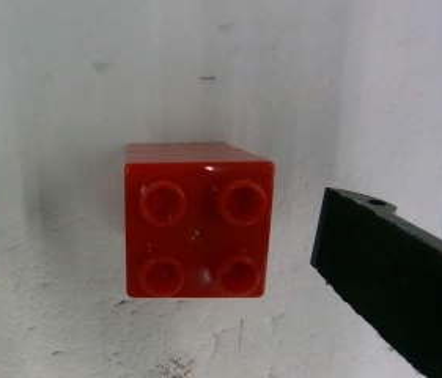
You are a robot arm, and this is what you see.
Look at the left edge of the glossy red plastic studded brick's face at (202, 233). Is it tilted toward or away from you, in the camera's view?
toward me
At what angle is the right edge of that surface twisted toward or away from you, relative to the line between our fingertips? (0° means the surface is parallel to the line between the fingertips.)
4° toward me
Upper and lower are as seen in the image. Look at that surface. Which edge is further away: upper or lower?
the lower edge
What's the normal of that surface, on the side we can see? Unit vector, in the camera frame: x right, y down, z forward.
(0.23, 0.18, -0.96)
